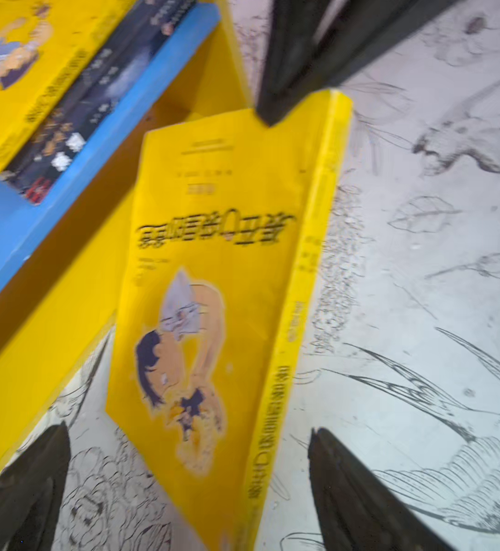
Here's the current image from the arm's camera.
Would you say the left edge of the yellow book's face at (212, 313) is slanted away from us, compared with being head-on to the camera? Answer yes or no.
yes

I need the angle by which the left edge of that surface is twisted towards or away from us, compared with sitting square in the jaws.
51° away from us

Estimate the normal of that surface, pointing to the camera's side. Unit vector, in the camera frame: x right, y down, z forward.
x=-0.62, y=-0.07, z=-0.78

